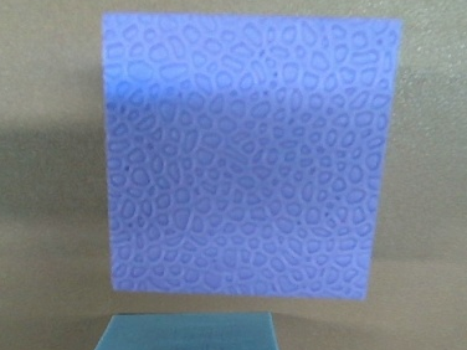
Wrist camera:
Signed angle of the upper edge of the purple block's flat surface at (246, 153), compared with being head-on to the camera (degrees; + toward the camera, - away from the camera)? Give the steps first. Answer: Normal (right, down, forward): x=0.00, y=0.09, z=-1.00
Result: 3
